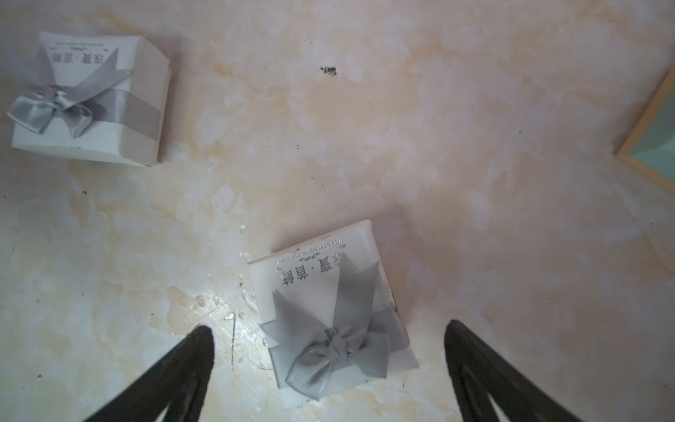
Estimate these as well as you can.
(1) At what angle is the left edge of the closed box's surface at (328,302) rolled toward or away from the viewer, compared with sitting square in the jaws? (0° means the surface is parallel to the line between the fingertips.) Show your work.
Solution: Normal (right, down, forward): x=-0.07, y=-0.16, z=-0.98
Line between the fingertips: x=1.00, y=0.01, z=0.03
Result: 6° away
